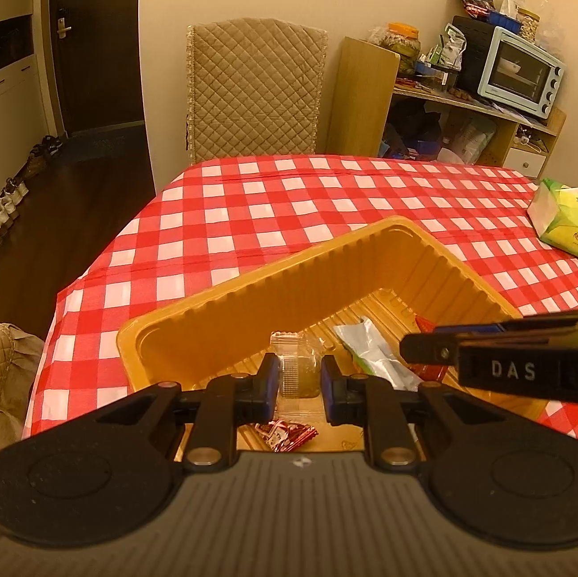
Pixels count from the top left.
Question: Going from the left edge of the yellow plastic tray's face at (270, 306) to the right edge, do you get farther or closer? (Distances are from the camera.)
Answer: farther

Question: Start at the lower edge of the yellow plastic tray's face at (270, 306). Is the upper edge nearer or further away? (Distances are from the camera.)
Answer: nearer

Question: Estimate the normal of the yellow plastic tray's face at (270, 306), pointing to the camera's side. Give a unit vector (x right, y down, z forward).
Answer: [0.54, 0.43, -0.72]

